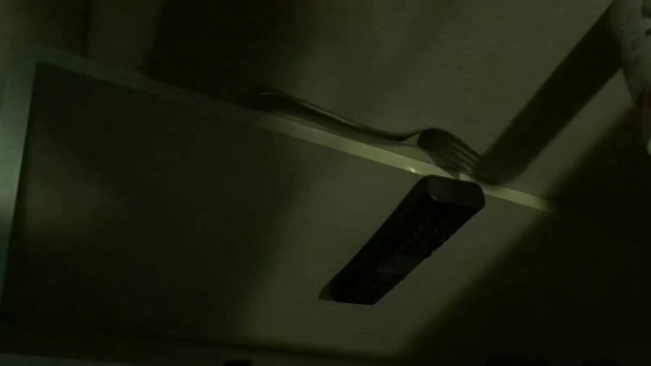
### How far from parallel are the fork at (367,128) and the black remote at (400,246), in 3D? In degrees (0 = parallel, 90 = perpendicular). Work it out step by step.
Ends: left (253,97); right (482,160)
Axis, right to left (right, down, forward): x=-0.89, y=-0.20, z=-0.40
Other ends: right (472,177); left (332,310)
Other axis, left to right: x=0.41, y=-0.56, z=-0.72
Result: 88°

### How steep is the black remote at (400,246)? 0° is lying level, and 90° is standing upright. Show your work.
Ends: left (332,310); right (472,177)
Axis, right to left (right, down, forward): x=-0.41, y=0.56, z=0.72
Up: x=0.10, y=0.79, z=-0.60
Result: 2°

